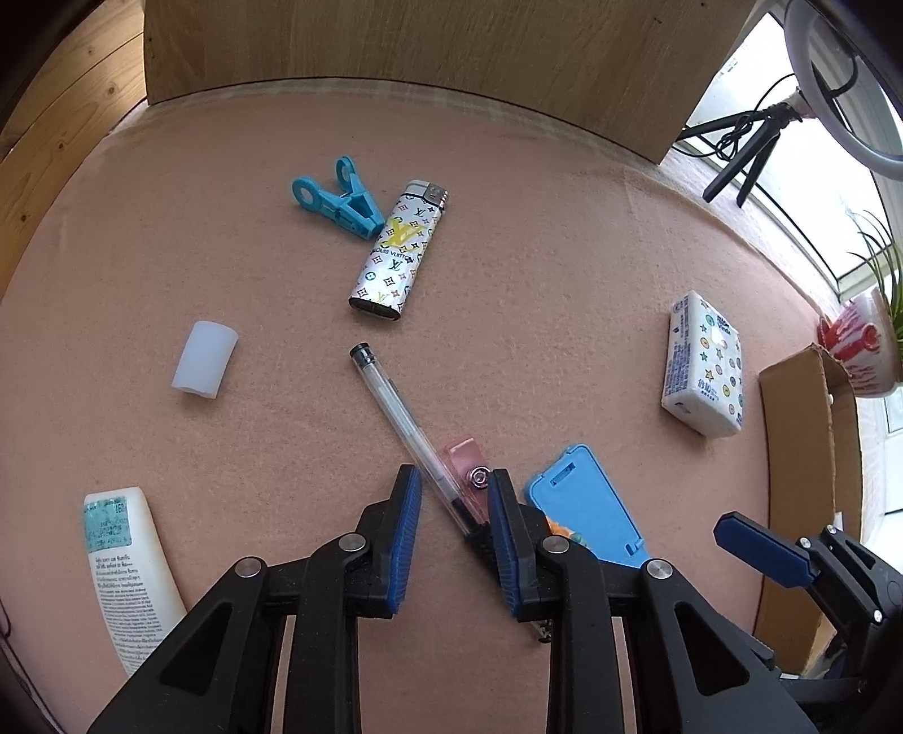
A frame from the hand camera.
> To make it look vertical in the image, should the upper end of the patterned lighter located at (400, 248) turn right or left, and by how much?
turn it left by 24 degrees
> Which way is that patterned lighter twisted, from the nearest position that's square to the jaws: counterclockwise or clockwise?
clockwise
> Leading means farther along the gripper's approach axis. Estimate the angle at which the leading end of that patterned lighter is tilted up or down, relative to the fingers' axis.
up by 55 degrees
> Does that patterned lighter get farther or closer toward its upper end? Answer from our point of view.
farther
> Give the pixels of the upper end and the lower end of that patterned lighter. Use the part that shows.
(430, 182) and (372, 315)
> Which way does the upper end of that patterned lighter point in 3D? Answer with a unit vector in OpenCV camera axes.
(0.23, -0.90, 0.38)
